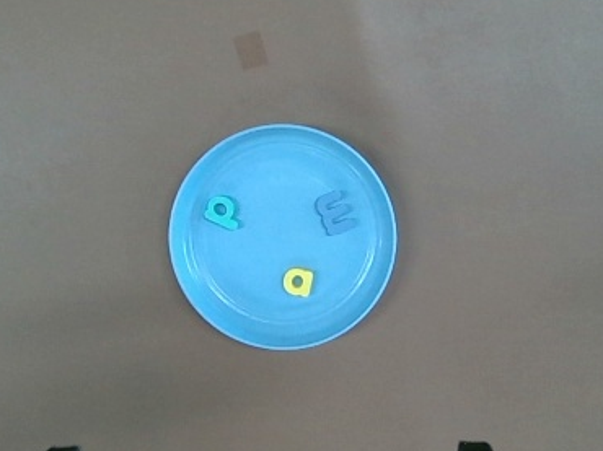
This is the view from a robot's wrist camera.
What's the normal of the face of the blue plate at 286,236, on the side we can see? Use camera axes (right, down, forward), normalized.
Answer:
x=-0.04, y=0.11, z=-0.99
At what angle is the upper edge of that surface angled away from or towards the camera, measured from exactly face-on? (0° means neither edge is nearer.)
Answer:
towards by 7 degrees
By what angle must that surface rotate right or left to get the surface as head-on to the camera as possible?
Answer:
turn it right by 4 degrees
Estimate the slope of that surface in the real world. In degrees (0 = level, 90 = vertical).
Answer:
1 degree
